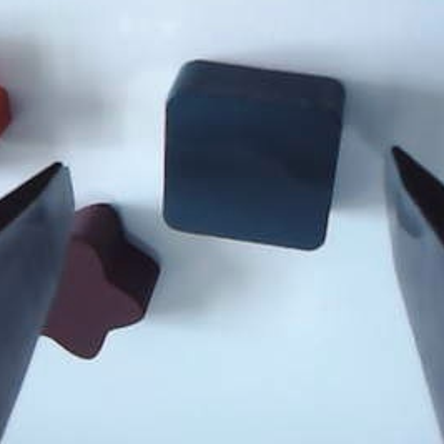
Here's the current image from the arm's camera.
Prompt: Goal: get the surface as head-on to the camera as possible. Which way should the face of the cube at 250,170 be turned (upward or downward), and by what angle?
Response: turn it 35° up

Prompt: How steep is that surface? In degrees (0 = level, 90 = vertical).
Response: 4°

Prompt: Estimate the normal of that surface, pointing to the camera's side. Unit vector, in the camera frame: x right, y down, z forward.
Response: x=-0.15, y=0.62, z=-0.77

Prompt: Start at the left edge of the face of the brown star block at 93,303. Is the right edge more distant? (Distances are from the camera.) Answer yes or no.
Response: no

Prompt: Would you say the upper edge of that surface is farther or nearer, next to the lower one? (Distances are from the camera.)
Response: nearer

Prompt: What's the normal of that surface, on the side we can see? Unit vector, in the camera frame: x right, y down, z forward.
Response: x=-0.14, y=0.63, z=-0.77

